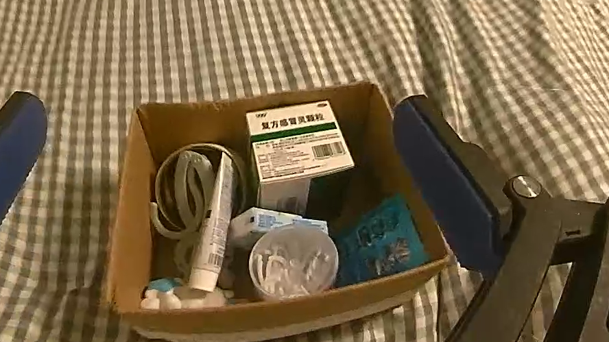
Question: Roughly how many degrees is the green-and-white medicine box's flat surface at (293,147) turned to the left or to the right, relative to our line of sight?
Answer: 2° to the right.

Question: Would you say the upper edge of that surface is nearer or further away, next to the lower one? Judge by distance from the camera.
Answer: Further away.

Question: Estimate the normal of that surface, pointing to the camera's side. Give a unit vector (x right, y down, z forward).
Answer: [0.05, -0.58, -0.81]

